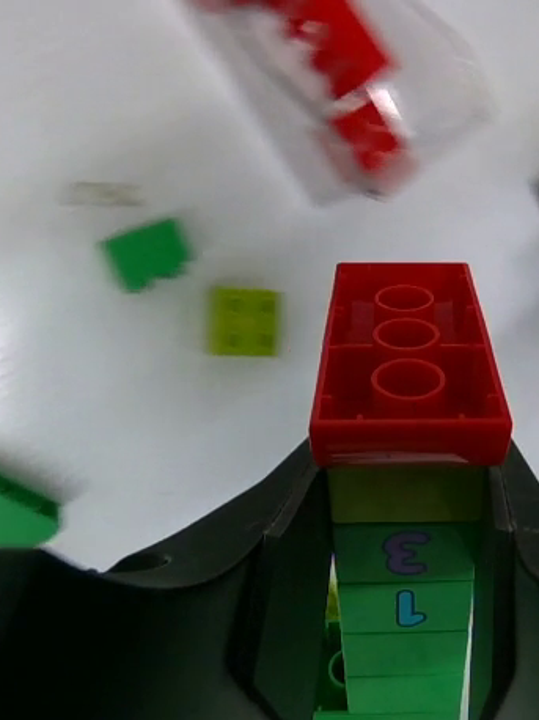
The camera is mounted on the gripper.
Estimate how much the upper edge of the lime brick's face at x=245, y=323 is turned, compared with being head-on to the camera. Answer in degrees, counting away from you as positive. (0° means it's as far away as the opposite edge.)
-2
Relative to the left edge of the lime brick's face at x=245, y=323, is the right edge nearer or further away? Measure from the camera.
further away
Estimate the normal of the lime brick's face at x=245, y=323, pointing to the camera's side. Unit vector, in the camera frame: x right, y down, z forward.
x=0.26, y=0.09, z=-0.96
